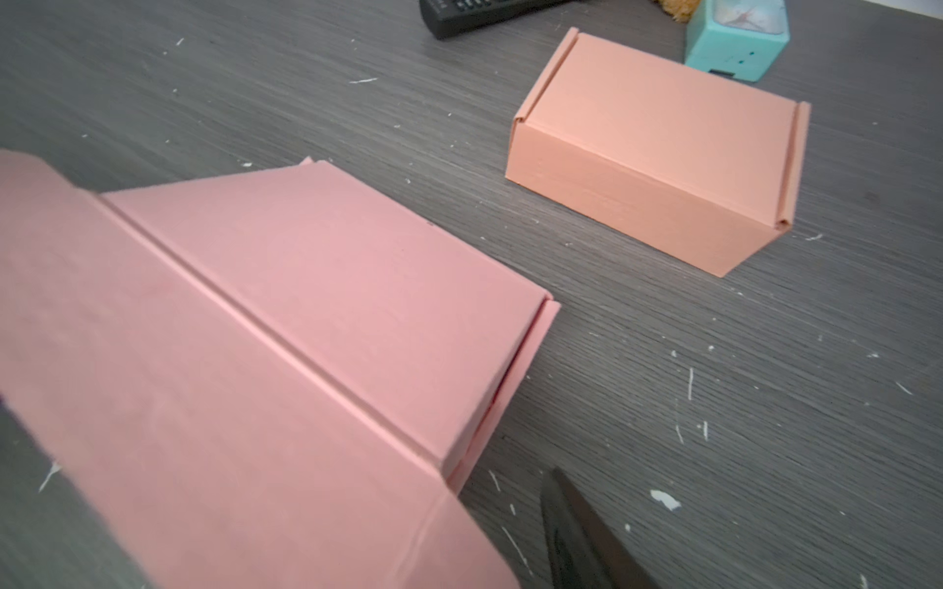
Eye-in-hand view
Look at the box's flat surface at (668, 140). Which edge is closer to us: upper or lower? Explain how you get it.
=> Normal (right, down, forward): (0.05, -0.43, -0.90)
Result: the lower edge
